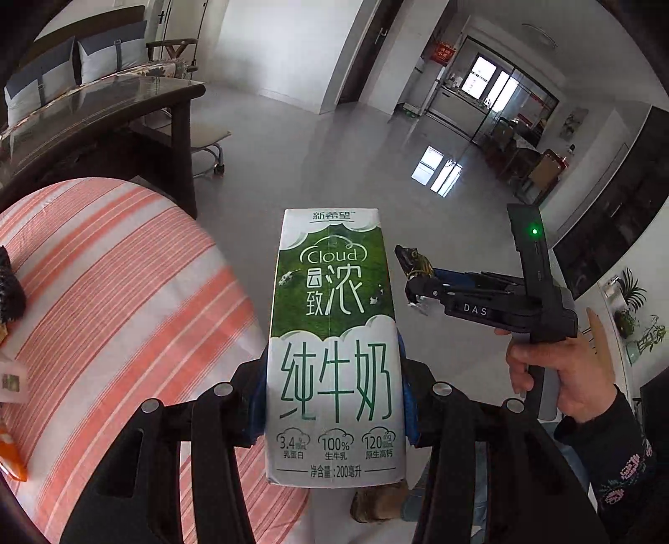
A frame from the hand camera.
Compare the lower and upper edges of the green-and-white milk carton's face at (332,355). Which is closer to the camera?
Lower.
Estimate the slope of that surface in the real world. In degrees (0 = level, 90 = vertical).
19°.
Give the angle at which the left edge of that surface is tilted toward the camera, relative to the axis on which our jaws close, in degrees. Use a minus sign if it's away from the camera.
-1
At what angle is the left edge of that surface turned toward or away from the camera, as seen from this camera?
0°.
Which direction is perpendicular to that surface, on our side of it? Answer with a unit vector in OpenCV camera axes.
x=0.01, y=-0.53, z=-0.85
